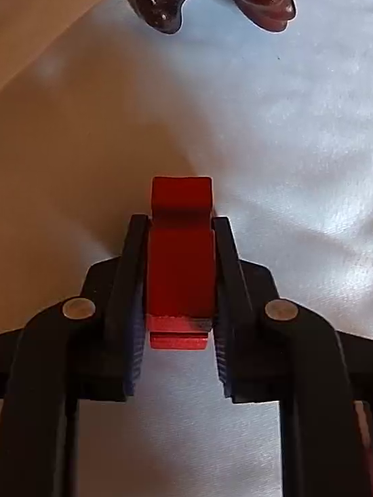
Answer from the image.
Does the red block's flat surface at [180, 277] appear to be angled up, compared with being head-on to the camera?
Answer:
yep
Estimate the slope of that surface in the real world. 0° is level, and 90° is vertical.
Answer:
10 deg
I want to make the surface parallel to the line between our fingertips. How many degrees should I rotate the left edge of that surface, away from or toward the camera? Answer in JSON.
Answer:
{"turn": "toward", "degrees": 3}
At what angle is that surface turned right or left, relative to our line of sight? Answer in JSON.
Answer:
{"direction": "left", "degrees": 2}
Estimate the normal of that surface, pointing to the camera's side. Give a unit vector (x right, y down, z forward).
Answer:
x=-0.02, y=-0.26, z=-0.96
